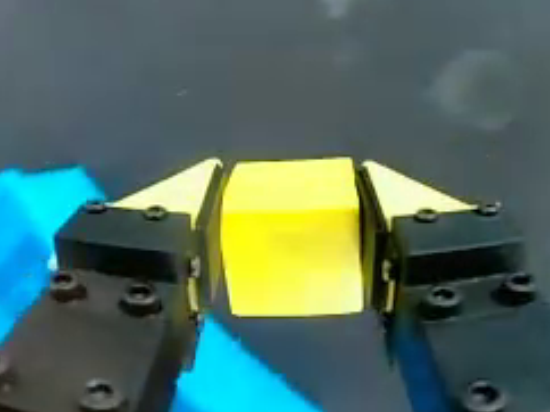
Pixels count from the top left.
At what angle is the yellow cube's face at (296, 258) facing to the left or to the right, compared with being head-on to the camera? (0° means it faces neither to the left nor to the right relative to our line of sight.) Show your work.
Normal (right, down, forward): [-0.09, 0.48, -0.87]
Result: Left by 3°.
